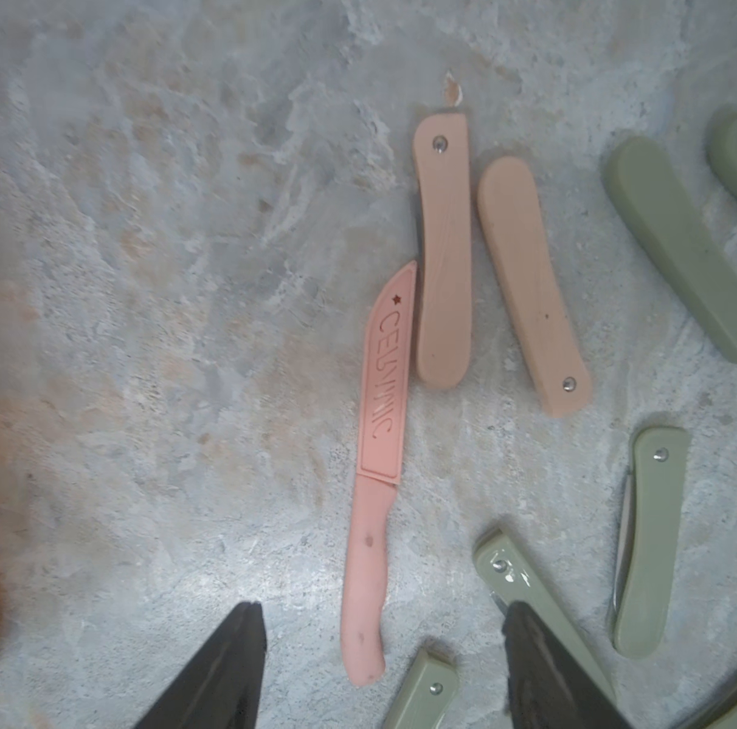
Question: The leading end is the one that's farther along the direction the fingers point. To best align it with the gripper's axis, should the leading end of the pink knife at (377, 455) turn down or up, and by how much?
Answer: Turn it down by 66°

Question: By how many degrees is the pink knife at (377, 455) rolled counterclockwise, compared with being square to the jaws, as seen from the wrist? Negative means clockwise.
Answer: -6

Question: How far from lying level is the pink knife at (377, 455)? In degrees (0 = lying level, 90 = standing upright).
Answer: 2°

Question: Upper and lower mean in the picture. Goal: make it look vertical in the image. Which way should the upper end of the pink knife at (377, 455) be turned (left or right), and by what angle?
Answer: Turn it left by 5°

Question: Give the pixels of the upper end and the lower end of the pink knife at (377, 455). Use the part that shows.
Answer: (395, 259) and (355, 685)

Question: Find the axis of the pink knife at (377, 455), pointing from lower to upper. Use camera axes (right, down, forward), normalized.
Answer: (0.10, -1.00, -0.01)

